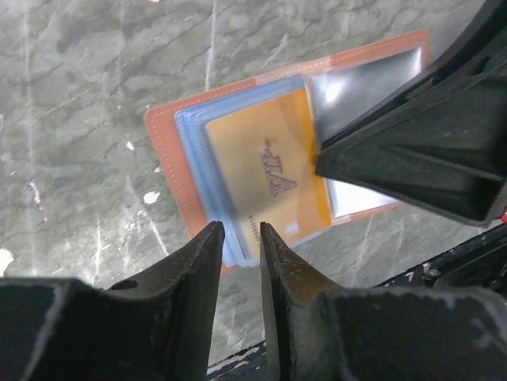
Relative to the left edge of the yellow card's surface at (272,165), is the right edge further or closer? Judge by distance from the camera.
further

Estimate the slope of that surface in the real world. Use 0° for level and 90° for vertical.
1 degree

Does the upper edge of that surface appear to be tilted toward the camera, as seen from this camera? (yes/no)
yes

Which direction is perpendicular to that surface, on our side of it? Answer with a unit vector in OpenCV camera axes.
[0.33, 0.33, -0.89]

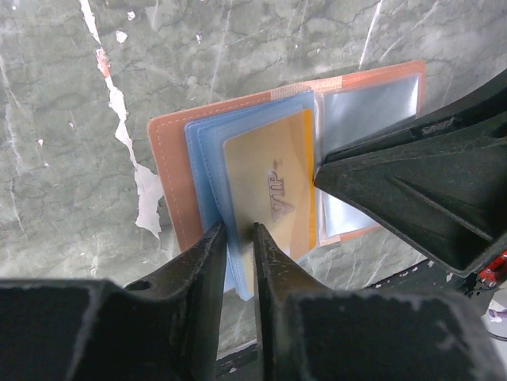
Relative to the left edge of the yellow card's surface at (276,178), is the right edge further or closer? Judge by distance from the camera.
further

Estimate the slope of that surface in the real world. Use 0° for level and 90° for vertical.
7 degrees

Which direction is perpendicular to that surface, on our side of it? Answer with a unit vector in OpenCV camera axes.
[0.48, 0.30, -0.82]

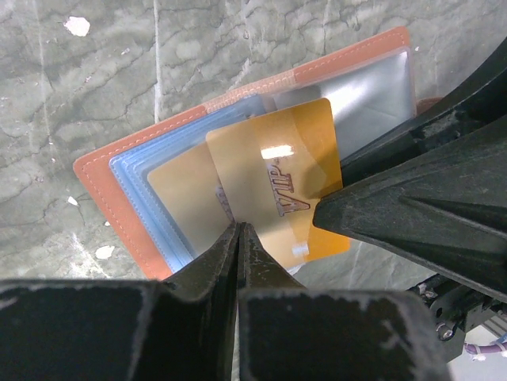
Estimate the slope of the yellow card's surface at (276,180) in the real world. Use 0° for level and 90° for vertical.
12 degrees

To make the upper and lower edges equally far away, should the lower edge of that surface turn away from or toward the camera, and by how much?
turn it toward the camera by 26 degrees

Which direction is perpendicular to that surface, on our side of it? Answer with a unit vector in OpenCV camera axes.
[0.15, 0.46, -0.87]

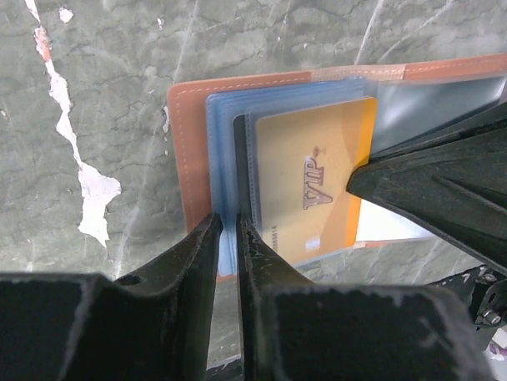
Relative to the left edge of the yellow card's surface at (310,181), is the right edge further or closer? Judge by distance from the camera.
further

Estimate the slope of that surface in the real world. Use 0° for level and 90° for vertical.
4 degrees

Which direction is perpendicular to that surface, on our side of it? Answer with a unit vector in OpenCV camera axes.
[0.32, 0.48, -0.82]

